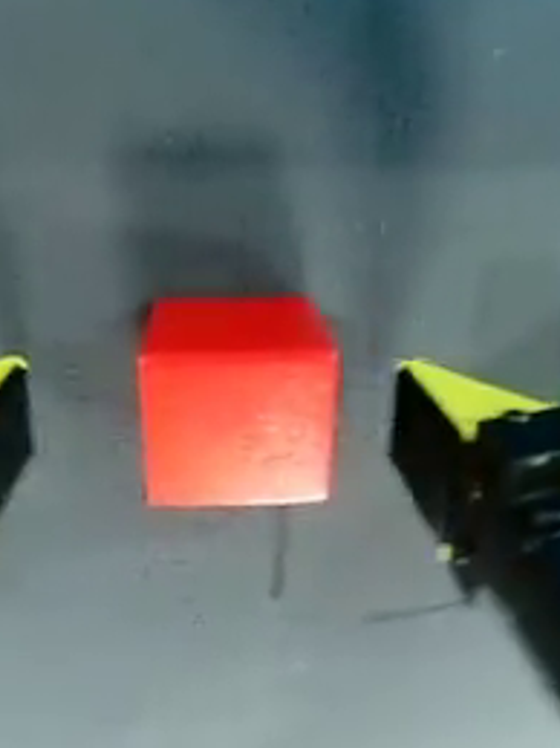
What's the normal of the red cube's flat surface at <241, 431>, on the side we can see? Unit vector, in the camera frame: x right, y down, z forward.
(0.13, 0.39, -0.91)
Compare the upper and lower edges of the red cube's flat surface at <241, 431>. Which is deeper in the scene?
Lower.
